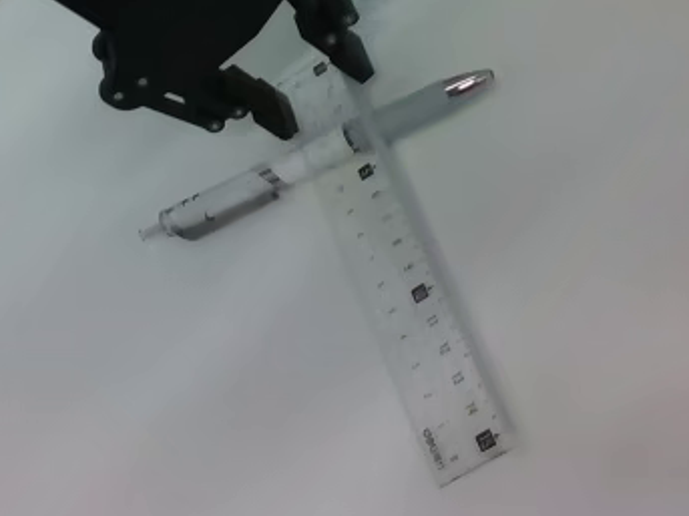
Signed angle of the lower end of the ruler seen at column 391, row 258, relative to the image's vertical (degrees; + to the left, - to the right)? -20
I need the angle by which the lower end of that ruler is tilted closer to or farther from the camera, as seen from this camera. Closer to the camera by 37°
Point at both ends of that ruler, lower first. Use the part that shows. column 470, row 475 and column 319, row 59
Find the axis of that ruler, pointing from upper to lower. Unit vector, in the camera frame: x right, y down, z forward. x=0.25, y=0.77, z=-0.59
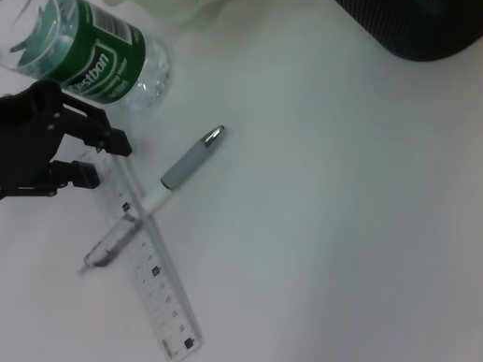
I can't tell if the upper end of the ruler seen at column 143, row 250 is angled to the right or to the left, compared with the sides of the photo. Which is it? To the left
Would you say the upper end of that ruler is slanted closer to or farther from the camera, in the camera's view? Farther from the camera
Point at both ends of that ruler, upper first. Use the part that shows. column 100, row 147 and column 187, row 356
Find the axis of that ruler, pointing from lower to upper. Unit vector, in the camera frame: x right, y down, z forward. x=-0.43, y=-0.74, z=0.52
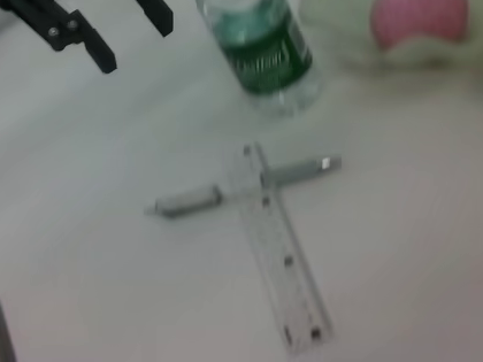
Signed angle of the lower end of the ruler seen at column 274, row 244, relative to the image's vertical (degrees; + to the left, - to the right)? -20
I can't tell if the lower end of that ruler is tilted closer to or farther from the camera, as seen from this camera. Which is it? Closer to the camera
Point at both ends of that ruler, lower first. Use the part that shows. column 312, row 349 and column 238, row 148
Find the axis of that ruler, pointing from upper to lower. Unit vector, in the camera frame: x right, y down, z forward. x=0.23, y=0.65, z=-0.72
